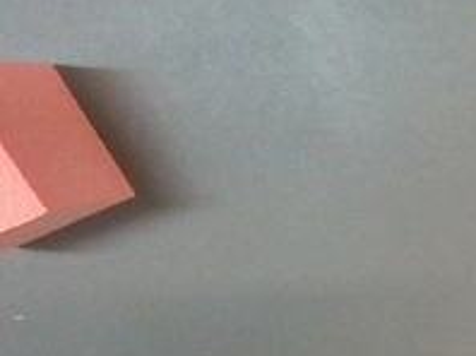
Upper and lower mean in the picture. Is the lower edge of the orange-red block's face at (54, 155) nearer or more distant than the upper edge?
nearer
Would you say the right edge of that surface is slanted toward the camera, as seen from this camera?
nope
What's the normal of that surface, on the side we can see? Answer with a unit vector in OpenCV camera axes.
[0.82, -0.41, -0.39]
